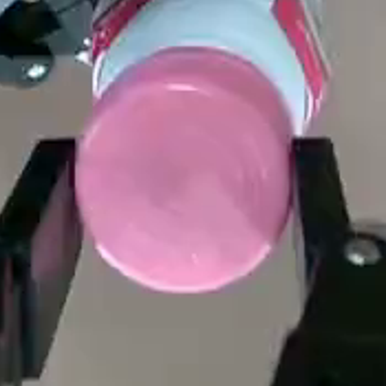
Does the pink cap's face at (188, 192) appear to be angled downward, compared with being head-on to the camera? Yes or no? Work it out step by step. Normal (right, down, forward): (-0.15, 0.31, -0.94)
Result: yes
